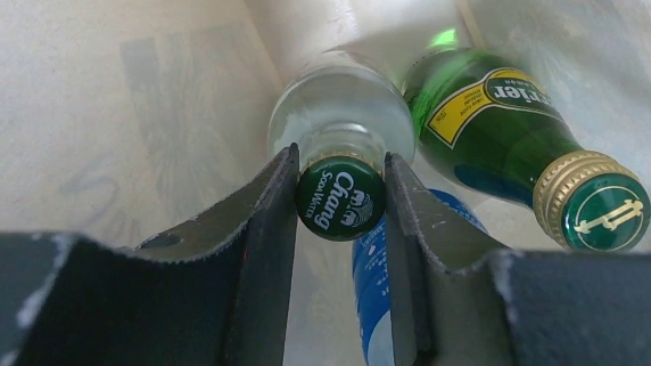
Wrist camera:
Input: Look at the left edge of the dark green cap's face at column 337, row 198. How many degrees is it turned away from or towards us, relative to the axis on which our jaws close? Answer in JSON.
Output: {"direction": "towards", "degrees": 2}
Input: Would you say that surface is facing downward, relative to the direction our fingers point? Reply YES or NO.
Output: NO
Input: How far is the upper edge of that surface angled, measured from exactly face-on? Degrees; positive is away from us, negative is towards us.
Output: -23
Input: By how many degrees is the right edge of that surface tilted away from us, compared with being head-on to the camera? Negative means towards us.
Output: -2
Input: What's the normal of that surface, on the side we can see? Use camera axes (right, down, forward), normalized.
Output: [-0.06, 0.35, -0.93]
